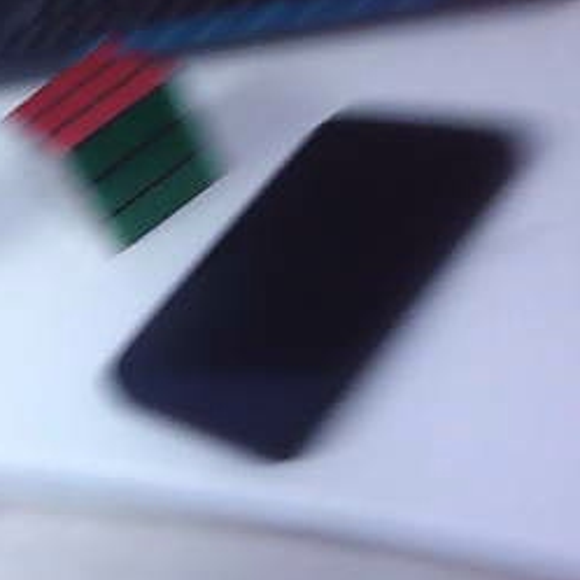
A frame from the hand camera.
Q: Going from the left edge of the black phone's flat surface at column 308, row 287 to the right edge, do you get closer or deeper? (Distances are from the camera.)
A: Closer
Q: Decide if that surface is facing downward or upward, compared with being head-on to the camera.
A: Up
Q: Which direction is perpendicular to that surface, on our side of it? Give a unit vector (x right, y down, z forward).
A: x=-0.27, y=-0.69, z=-0.67
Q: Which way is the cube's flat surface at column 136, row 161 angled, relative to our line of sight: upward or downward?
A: Down
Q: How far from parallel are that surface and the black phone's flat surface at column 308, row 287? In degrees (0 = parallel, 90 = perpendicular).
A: 90°
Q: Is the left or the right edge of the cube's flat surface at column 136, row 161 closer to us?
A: Left
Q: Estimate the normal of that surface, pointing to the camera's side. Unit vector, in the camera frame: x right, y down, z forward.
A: x=0.63, y=0.40, z=-0.67
